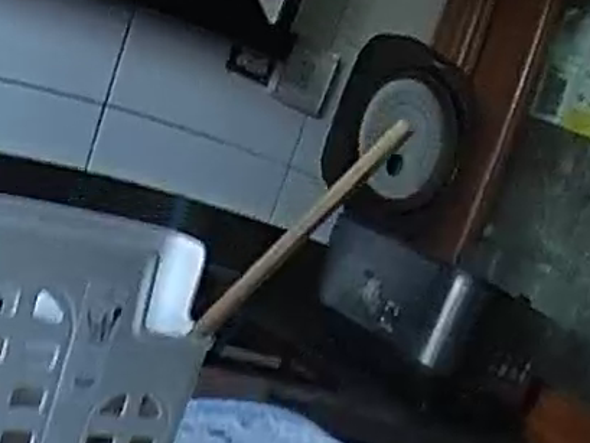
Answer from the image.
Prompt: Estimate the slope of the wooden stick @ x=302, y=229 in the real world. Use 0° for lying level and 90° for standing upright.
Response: 64°

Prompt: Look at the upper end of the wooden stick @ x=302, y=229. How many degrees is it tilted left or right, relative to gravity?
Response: right by 23°

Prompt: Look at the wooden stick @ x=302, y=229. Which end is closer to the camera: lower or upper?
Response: upper

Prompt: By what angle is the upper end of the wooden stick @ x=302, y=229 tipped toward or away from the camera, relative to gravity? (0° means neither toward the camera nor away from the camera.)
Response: toward by 15°

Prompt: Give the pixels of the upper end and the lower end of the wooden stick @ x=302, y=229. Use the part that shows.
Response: x=408, y=124 and x=197, y=338

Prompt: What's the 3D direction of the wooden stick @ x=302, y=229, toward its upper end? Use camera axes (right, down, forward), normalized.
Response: (0.66, -0.71, -0.27)

